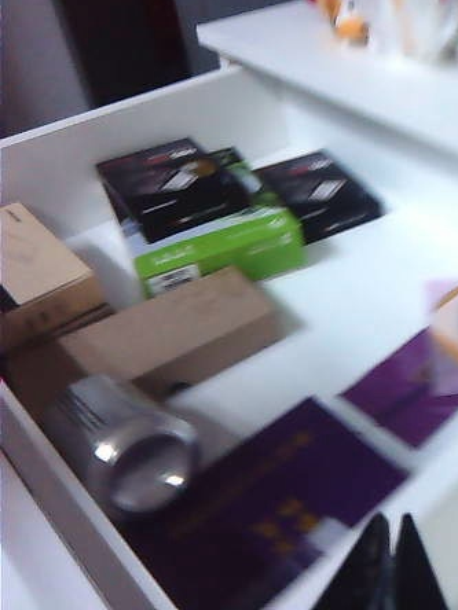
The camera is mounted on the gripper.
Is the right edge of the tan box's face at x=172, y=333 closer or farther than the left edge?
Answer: Closer.
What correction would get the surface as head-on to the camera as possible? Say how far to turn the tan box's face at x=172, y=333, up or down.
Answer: Turn it down by 48 degrees.
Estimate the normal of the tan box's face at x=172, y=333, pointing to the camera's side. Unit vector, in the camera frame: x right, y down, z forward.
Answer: (-0.19, -0.75, -0.63)
